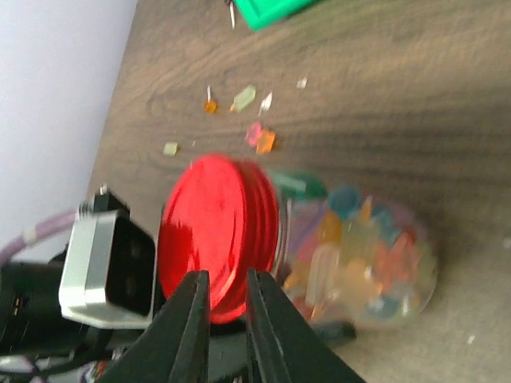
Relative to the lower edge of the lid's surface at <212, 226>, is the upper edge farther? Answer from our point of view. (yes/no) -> Yes.
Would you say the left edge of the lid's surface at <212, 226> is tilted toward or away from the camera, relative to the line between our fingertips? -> Away.
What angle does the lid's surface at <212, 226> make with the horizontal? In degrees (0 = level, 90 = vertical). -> 2 degrees.
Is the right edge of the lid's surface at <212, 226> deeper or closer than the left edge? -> Closer.
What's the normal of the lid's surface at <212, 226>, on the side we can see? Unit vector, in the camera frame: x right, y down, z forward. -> (-0.75, -0.16, -0.64)
